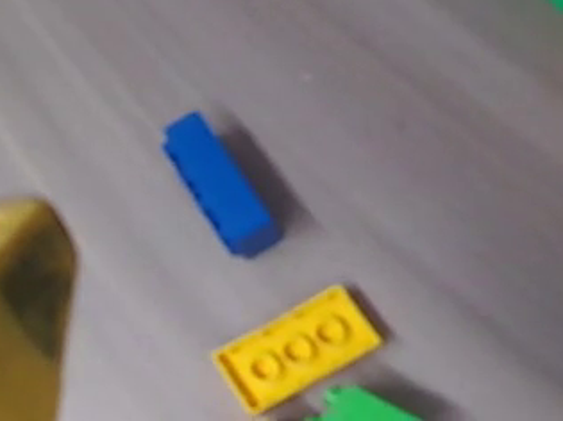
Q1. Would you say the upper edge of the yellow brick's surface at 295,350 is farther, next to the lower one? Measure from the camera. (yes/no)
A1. yes

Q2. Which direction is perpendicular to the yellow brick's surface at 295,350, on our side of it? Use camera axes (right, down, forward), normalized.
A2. [-0.15, -0.33, -0.93]

